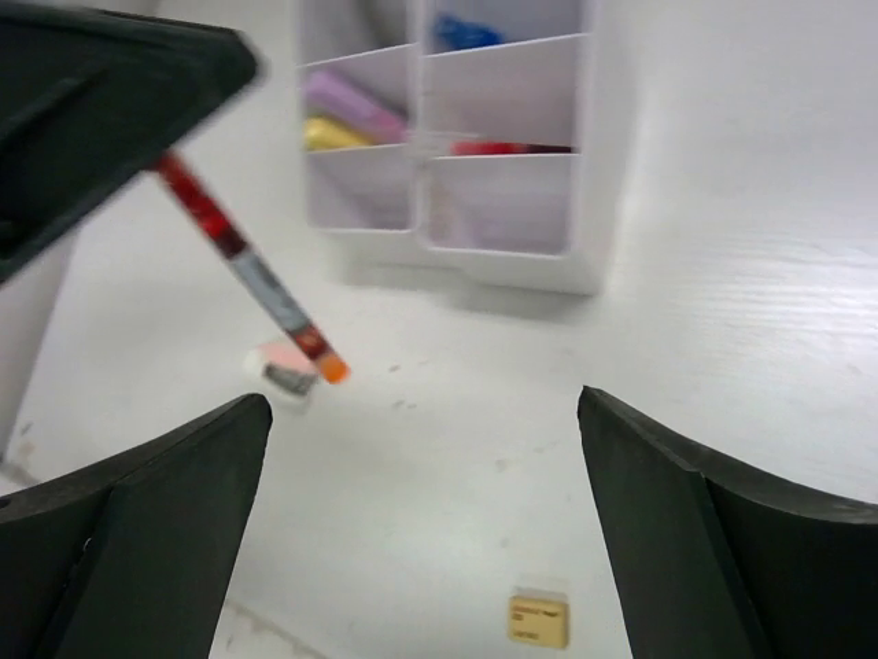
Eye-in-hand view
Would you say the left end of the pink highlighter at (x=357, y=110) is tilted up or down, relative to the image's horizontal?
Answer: Up
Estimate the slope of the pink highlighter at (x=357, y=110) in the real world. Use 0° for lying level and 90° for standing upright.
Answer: 52 degrees
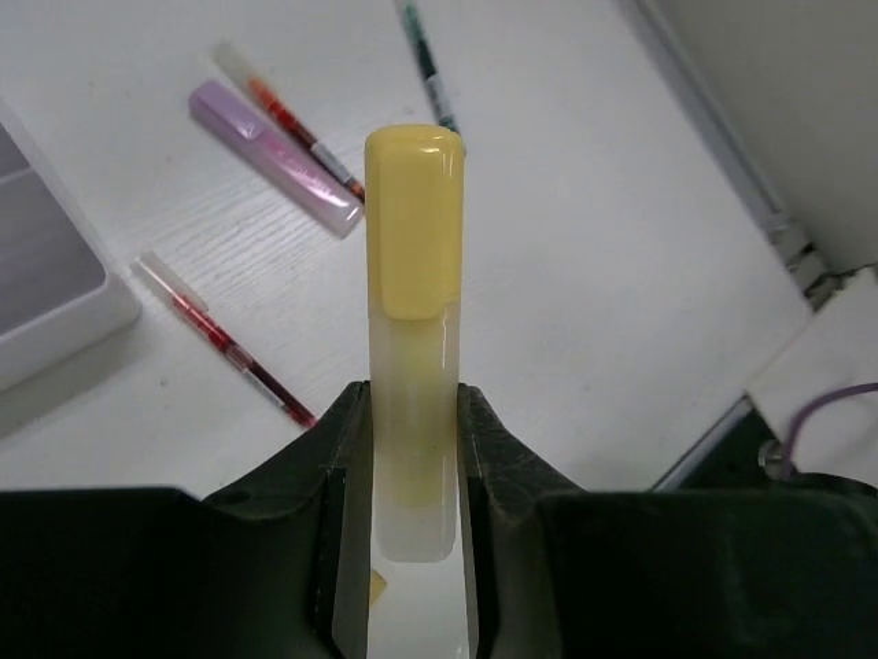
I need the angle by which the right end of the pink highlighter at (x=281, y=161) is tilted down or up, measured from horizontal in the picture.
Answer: 40 degrees down
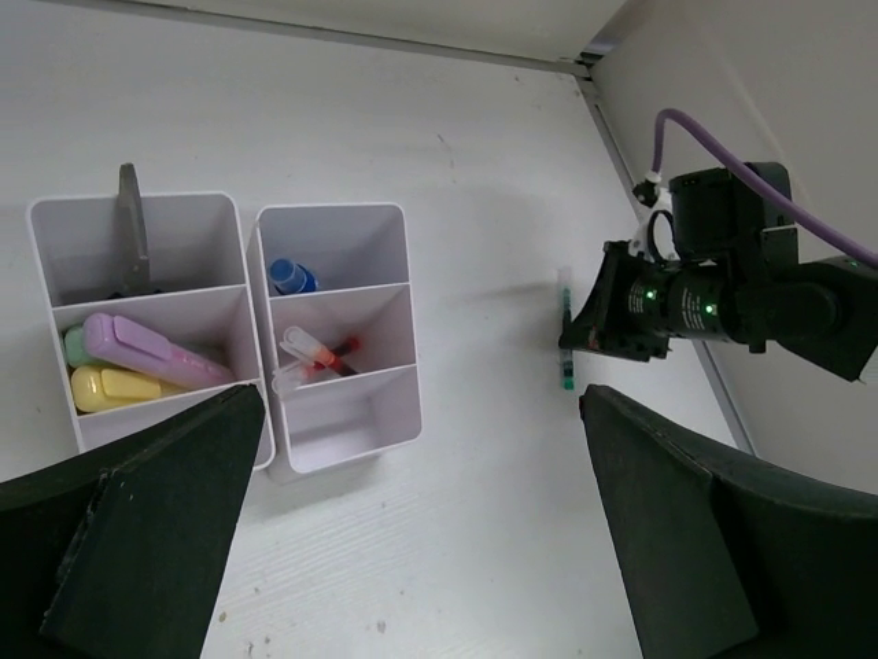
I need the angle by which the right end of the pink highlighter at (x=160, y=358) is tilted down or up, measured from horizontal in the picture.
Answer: 22 degrees down
